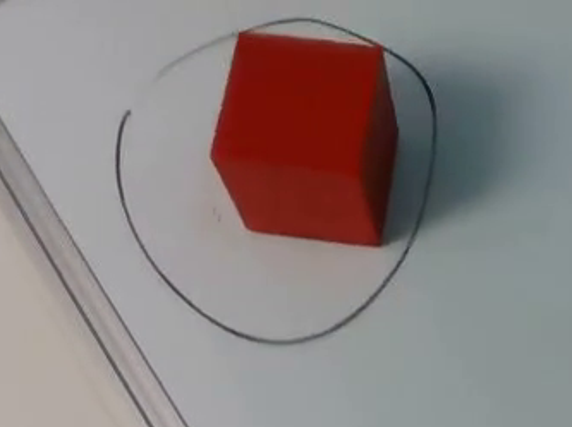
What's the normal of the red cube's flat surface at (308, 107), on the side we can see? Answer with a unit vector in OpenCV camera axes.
(-0.21, -0.39, -0.90)
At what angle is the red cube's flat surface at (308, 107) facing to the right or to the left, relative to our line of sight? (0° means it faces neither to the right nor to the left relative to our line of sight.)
12 deg to the left
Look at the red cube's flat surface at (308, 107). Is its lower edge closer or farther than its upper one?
Closer
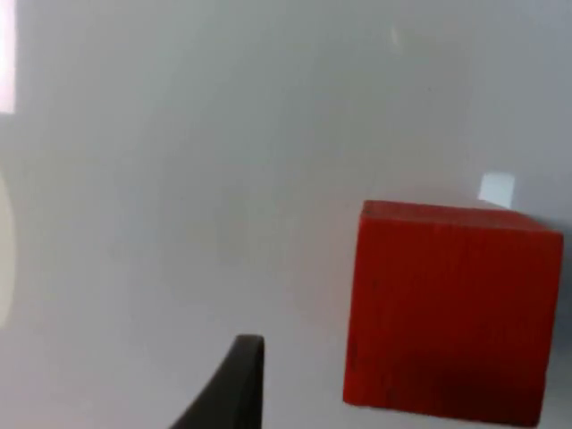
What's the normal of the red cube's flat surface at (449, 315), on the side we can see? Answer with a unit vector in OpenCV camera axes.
(-0.19, 0.05, -0.98)
